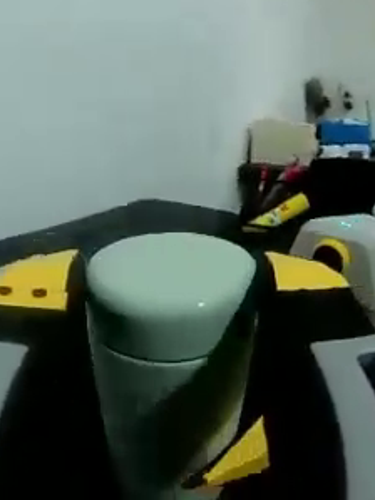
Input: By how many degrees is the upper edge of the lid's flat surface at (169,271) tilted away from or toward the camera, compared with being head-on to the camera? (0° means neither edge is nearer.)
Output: away by 56°
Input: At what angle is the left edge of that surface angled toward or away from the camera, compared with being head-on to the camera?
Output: toward by 1°
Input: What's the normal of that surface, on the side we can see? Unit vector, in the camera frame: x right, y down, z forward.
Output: [0.02, -0.86, -0.50]
